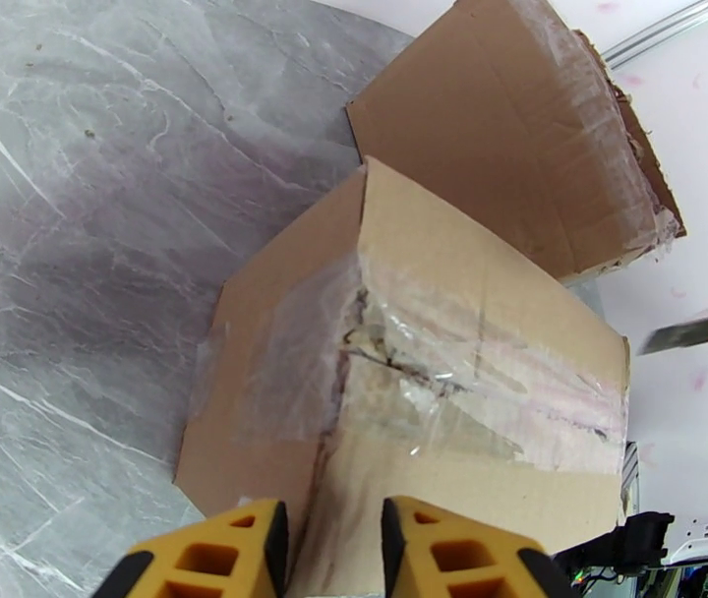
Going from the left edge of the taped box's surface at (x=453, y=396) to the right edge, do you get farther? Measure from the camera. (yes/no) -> Yes
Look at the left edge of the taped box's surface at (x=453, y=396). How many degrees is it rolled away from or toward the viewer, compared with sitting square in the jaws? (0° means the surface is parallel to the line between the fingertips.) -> Toward by 32 degrees
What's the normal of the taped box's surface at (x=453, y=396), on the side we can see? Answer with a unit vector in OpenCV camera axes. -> [0.57, -0.22, -0.79]
